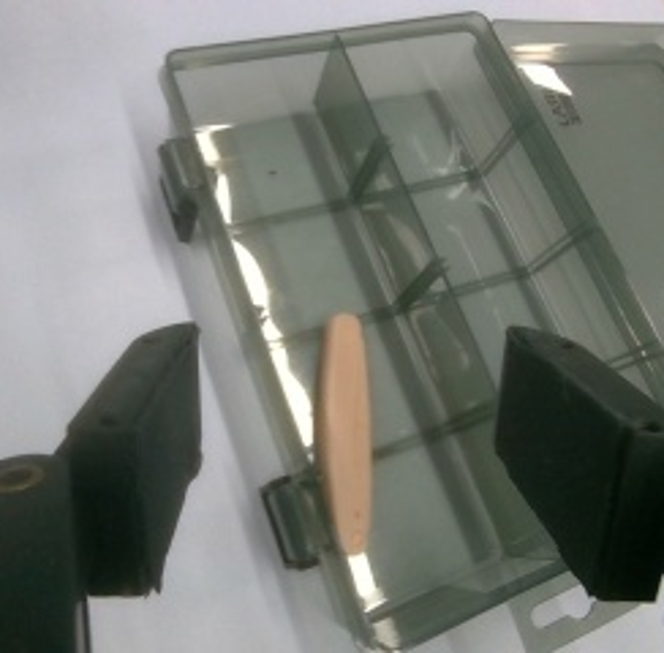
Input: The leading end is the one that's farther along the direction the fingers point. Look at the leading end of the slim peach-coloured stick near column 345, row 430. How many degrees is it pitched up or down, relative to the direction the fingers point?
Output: Up by 44°.
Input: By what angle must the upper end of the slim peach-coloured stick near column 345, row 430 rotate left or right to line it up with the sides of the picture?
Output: Turn it right by 3°.
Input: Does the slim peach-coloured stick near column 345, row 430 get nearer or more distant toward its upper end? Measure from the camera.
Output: More distant.
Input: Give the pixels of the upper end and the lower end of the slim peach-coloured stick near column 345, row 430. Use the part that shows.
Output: column 339, row 314 and column 352, row 553
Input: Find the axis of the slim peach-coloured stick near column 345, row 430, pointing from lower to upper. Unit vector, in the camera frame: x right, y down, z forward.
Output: (-0.04, -0.89, 0.46)
